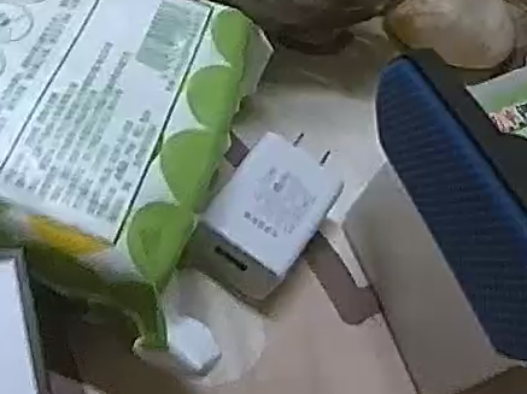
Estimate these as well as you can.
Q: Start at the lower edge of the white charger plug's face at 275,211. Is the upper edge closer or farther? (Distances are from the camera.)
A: farther
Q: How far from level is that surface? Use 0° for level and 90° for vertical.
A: 4°
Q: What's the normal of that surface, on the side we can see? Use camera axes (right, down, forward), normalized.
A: [0.34, -0.44, -0.83]
